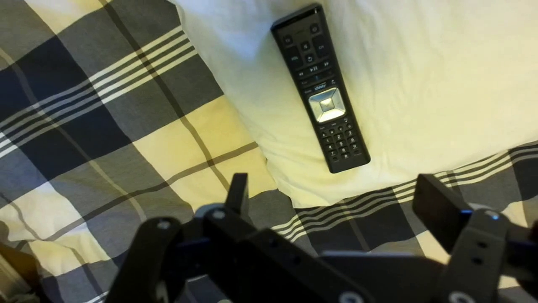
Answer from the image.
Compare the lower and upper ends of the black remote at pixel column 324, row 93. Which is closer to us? upper
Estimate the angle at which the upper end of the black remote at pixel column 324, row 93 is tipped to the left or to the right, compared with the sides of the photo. left by 21°
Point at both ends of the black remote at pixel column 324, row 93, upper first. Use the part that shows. column 292, row 13 and column 353, row 168
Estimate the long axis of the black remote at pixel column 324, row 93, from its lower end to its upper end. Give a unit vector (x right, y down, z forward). (-0.42, -0.78, -0.45)
